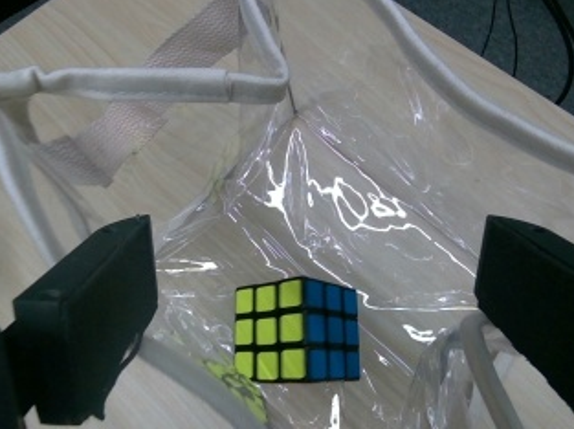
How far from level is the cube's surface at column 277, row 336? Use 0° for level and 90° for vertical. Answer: 39 degrees.
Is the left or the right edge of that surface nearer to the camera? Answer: Right.
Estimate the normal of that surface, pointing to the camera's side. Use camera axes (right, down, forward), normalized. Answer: (-0.64, -0.13, -0.76)
